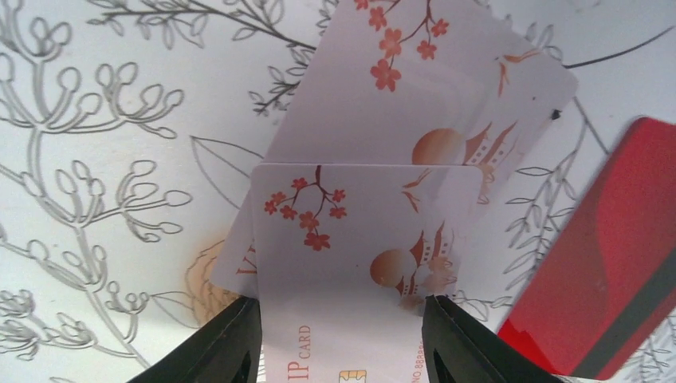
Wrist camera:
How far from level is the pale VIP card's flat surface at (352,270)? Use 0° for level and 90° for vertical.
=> 1°.
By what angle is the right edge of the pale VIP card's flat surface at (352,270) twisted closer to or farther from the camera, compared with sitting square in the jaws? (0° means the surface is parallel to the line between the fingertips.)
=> 6° farther from the camera.
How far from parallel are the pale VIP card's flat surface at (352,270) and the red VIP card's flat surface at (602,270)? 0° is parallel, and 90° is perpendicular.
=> 1°.
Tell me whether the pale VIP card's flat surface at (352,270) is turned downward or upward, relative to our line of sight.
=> Downward.
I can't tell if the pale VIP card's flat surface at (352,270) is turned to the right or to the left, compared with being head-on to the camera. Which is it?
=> To the right.
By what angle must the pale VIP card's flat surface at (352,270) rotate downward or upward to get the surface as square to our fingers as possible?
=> 0°.
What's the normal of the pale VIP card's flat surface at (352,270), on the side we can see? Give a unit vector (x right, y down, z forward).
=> x=0.08, y=0.42, z=-0.91
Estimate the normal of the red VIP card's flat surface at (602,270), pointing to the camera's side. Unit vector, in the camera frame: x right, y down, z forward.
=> x=0.07, y=0.43, z=-0.90
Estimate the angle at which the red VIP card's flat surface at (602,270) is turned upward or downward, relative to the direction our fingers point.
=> 1° downward.
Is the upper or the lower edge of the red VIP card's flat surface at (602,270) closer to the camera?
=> The upper edge.
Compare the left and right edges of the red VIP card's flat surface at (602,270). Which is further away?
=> The right edge.
